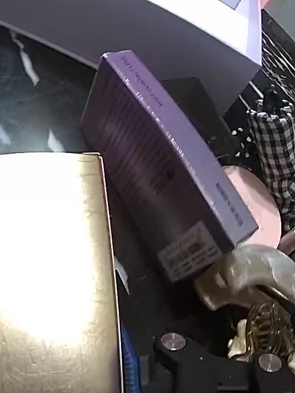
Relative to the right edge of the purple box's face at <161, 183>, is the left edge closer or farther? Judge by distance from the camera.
farther
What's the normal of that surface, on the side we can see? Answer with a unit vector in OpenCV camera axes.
x=-0.74, y=0.36, z=-0.56
